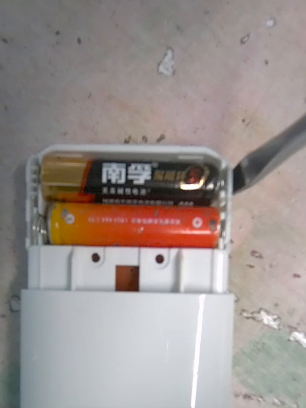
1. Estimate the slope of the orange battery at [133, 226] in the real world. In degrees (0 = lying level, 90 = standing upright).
1°.
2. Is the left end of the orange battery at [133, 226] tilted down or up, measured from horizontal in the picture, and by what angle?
Up by 1°.
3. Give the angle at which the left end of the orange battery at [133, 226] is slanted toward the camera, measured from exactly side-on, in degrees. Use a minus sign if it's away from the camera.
2
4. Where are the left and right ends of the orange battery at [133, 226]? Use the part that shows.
[47, 224] and [221, 228]
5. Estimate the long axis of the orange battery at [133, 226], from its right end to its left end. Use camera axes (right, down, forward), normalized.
(-1.00, -0.03, -0.08)
